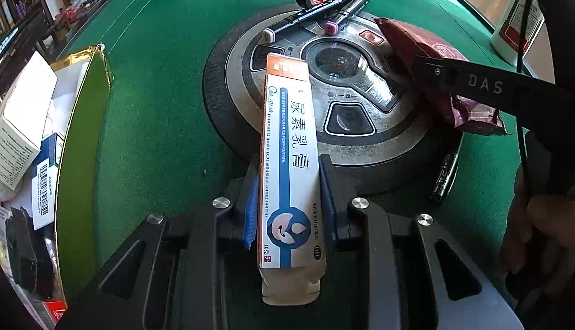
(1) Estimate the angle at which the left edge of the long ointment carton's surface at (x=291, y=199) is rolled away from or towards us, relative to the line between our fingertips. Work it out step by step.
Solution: Normal (right, down, forward): [0.24, -0.34, -0.91]
Line between the fingertips: [1.00, 0.00, 0.01]
Result: 13° towards us
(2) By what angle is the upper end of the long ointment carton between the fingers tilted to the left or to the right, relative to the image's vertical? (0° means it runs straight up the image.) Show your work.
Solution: Ends: upper (x=286, y=53); lower (x=293, y=304)
Result: 2° to the left
